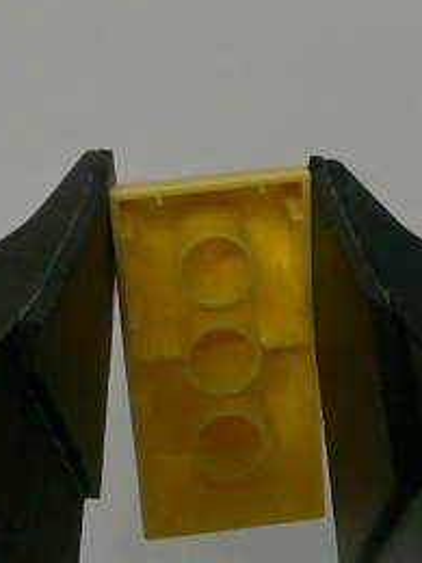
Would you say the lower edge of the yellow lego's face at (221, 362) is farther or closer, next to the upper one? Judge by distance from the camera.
Farther
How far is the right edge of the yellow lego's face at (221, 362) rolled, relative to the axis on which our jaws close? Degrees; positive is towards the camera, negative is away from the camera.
-6
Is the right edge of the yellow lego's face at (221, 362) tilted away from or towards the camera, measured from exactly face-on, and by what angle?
6° away from the camera
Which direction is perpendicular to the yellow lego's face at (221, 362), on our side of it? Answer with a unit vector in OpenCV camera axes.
x=0.08, y=0.16, z=-0.98
